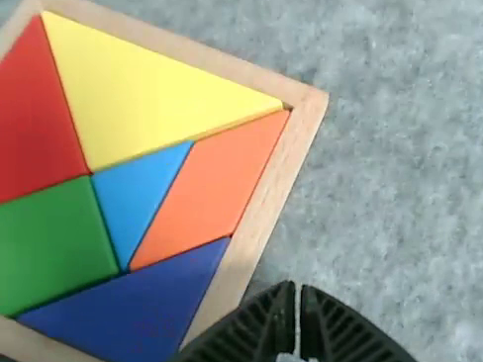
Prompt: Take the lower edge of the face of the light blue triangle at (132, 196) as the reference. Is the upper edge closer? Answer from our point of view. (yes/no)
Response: no

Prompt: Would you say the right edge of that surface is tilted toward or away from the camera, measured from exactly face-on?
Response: toward

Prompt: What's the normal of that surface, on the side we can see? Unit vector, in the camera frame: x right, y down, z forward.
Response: [-0.09, -0.36, -0.93]

